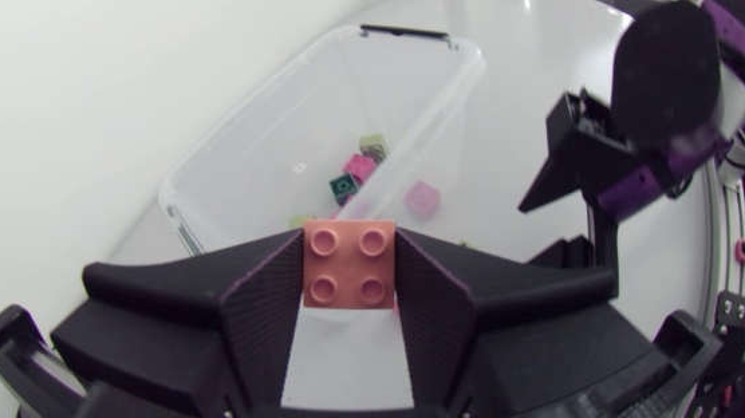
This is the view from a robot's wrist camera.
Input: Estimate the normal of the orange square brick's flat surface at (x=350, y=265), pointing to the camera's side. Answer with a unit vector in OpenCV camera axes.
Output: [0.02, -0.10, -0.99]
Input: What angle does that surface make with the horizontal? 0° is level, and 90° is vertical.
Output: 29°.
